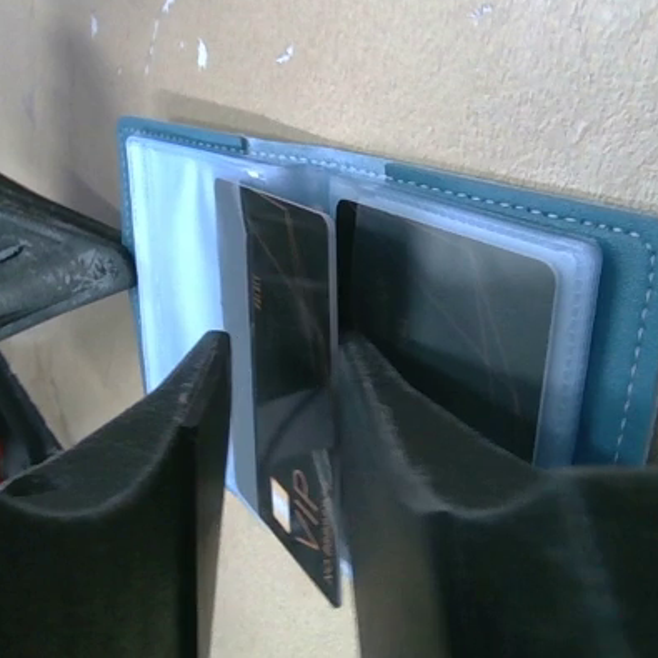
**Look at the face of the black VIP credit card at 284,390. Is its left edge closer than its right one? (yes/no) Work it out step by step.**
Normal (right, down, forward): x=-0.78, y=0.20, z=-0.59
Result: No

